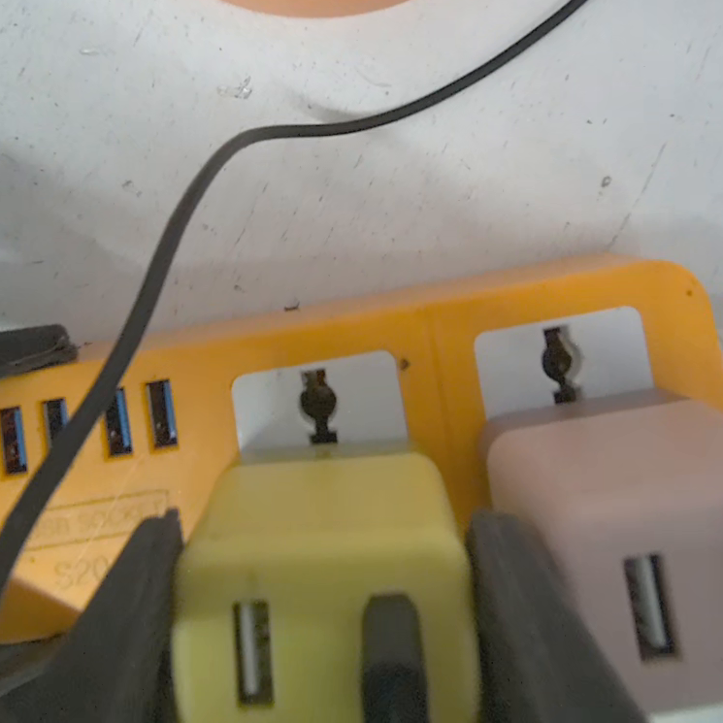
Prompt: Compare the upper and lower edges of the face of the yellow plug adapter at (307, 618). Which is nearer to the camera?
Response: Upper.

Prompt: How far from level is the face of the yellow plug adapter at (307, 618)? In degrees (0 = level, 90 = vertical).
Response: 3 degrees.

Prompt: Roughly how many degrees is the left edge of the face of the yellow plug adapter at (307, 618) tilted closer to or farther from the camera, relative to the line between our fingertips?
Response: 3 degrees farther.

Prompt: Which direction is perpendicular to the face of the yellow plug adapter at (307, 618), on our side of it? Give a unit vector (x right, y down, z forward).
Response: x=0.08, y=0.12, z=-0.99

